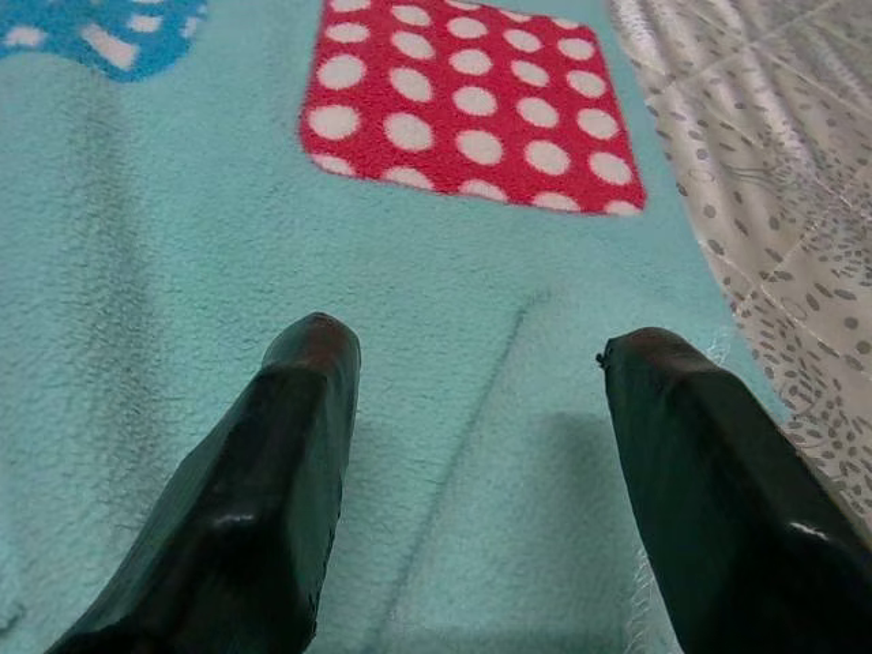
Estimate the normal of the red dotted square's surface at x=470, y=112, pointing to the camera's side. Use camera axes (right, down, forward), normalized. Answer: (0.24, -0.56, -0.79)
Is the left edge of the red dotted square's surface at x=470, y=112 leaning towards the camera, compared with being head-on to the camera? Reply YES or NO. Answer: YES
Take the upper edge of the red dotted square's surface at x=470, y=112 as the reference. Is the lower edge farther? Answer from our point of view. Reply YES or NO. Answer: NO
